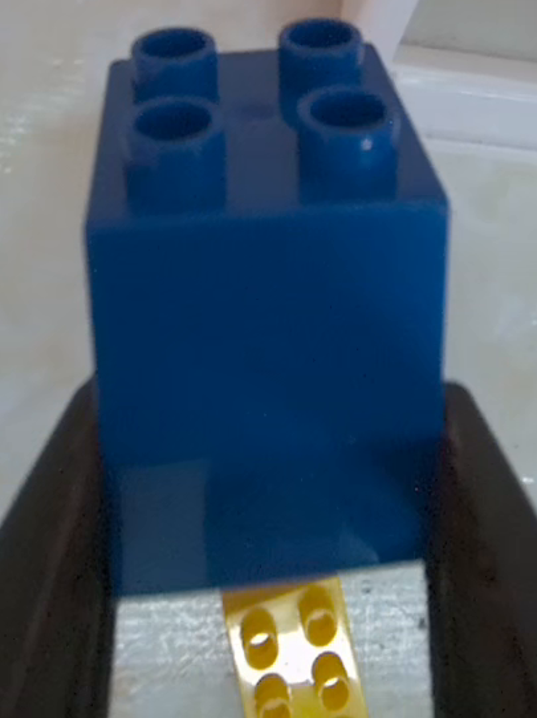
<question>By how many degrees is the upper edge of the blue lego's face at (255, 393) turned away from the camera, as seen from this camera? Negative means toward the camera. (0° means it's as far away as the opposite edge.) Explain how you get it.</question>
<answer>Normal (right, down, forward): (0.08, 0.60, -0.80)
Result: -39</answer>
